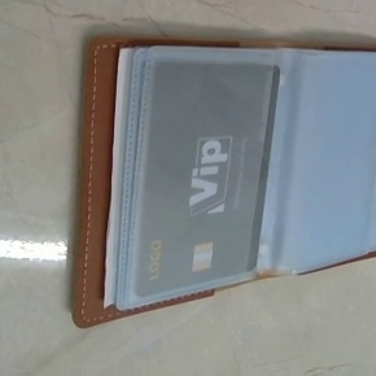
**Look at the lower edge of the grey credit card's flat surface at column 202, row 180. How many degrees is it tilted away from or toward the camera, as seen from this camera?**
23 degrees away from the camera

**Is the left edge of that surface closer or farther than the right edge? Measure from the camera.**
Closer

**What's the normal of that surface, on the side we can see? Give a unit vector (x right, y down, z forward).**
x=0.46, y=0.35, z=-0.82

